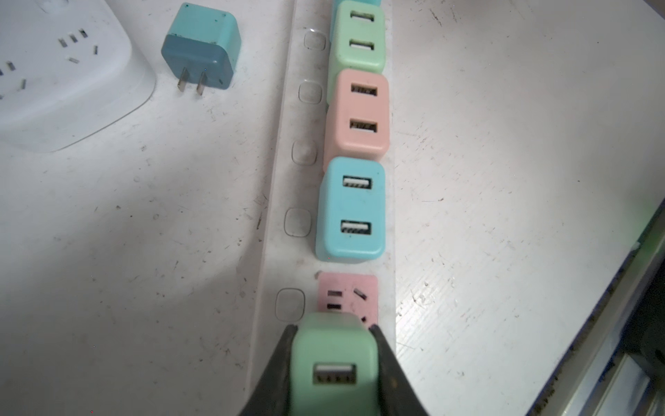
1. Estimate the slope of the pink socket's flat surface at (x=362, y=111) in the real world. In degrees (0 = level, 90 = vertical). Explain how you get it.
Normal (right, down, forward): (0.11, -0.21, -0.97)
Up: (0.13, -0.23, -0.96)
Result: 2°.
